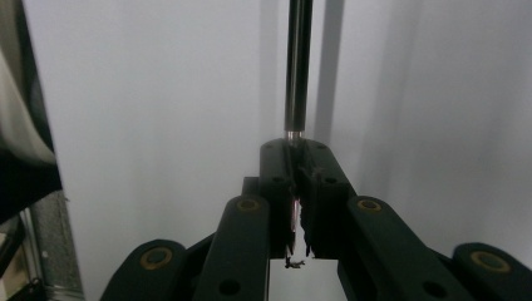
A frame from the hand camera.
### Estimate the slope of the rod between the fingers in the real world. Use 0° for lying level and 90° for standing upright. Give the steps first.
Ends: upper 302,0; lower 295,133
Axis, lower to upper (right, down, forward): x=0.03, y=-0.96, z=-0.29
Up: x=-0.17, y=0.27, z=-0.95
Result: 0 degrees

